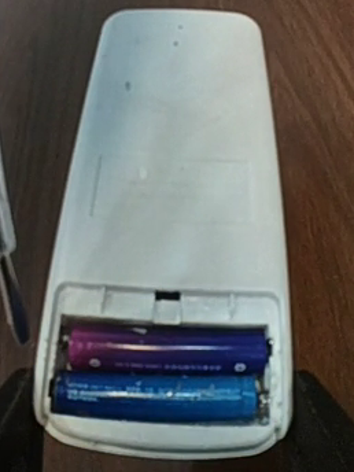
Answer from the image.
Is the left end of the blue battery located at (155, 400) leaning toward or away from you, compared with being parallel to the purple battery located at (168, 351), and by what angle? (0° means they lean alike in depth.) 1 deg toward
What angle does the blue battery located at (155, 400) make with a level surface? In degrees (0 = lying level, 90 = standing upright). 29 deg
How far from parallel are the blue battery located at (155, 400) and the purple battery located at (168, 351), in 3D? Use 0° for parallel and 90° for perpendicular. 2 deg
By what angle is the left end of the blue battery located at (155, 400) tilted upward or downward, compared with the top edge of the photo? 2 deg up
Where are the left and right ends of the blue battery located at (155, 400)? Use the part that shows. (52, 392) and (258, 400)
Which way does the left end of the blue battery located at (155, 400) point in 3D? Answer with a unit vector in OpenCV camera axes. x=-1.00, y=-0.02, z=-0.01
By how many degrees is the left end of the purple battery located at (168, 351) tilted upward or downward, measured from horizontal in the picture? 3 deg up
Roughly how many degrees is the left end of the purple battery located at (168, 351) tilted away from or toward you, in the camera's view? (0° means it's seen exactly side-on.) 1 deg away
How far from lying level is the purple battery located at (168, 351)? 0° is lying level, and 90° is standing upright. 29 deg
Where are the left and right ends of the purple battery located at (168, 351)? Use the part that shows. (67, 342) and (269, 354)
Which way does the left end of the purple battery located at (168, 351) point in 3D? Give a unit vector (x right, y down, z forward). x=-1.00, y=-0.05, z=0.02
